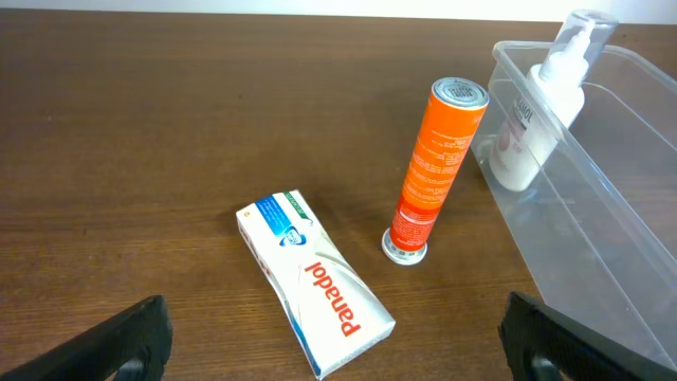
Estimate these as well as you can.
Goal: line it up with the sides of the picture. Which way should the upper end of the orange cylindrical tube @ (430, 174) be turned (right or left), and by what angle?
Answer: Turn it left by 21°.
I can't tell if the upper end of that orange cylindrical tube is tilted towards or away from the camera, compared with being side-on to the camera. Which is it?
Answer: Towards the camera.
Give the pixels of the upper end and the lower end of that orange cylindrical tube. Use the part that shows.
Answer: (465, 80) and (397, 262)
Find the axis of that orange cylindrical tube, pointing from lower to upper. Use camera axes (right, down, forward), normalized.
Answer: x=0.06, y=-0.66, z=-0.75
